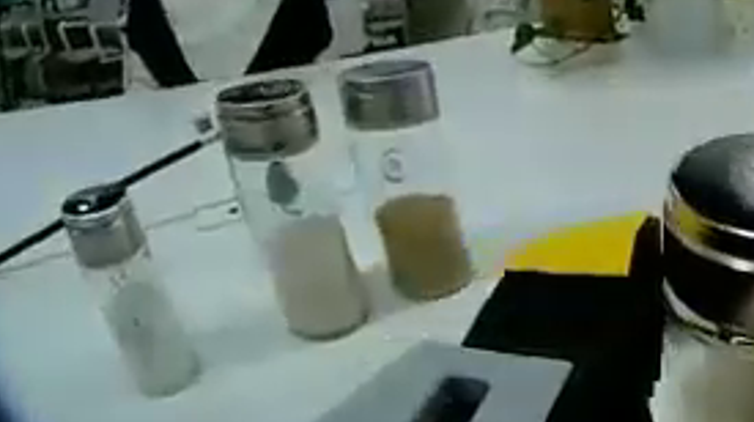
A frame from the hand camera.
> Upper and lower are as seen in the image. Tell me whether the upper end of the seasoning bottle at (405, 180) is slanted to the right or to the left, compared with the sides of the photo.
Left.
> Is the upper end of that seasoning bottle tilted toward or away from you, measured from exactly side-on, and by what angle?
Toward by 20°.
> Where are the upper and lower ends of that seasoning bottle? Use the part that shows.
(380, 60) and (441, 297)
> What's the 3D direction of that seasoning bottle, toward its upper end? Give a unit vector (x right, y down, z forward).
(-0.23, -0.90, -0.37)
